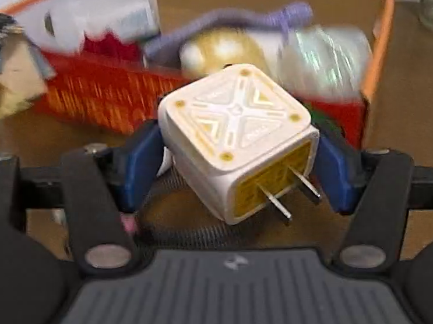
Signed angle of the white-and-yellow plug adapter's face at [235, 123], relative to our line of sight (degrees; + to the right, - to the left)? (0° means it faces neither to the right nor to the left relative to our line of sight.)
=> 0
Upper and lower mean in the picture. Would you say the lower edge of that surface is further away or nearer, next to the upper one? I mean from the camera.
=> nearer
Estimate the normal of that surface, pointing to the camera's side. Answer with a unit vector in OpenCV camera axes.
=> x=-0.04, y=-0.55, z=-0.83
